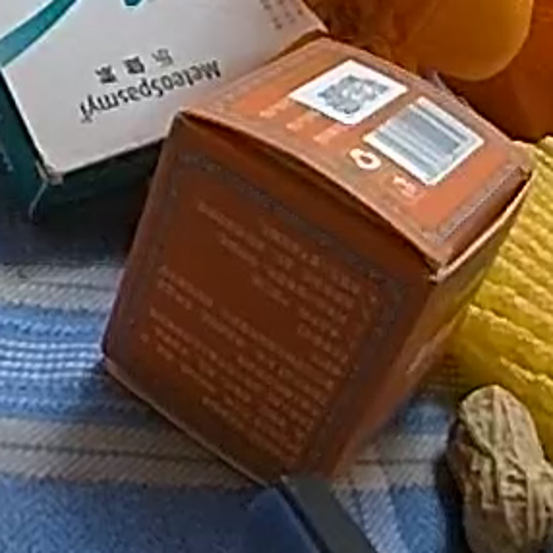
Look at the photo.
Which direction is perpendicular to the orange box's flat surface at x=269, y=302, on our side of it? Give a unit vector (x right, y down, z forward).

[-0.43, 0.40, -0.81]

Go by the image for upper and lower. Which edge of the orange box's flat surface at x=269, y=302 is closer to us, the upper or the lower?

Upper.

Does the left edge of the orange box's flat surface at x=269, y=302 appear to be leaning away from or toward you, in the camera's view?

Away.

